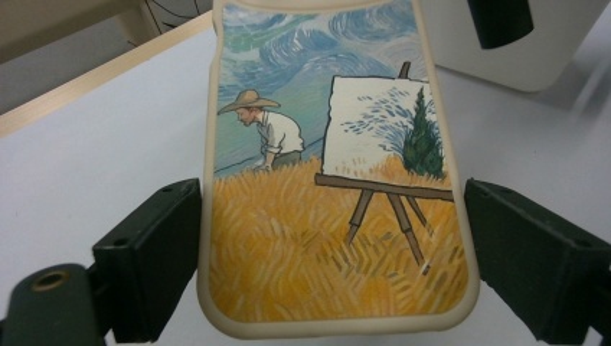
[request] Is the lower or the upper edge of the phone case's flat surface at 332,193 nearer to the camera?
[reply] lower
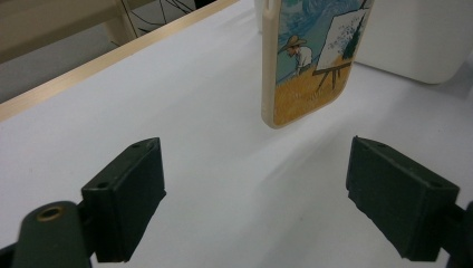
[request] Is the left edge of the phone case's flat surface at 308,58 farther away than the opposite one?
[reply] no
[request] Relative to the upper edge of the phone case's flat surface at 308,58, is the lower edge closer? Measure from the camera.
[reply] no
